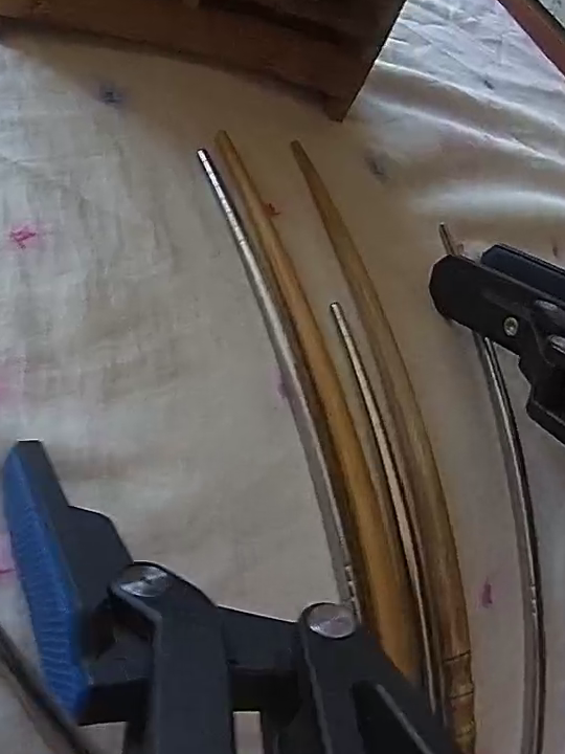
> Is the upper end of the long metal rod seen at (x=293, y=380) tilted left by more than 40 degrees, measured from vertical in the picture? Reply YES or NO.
NO
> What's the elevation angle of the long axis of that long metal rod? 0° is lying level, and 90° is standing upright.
0 degrees
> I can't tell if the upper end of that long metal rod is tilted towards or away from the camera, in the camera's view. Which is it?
Away
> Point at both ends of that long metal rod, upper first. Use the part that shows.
(x=201, y=148) and (x=351, y=621)
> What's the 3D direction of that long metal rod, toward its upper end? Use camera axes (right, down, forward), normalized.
[-0.32, -0.89, 0.31]
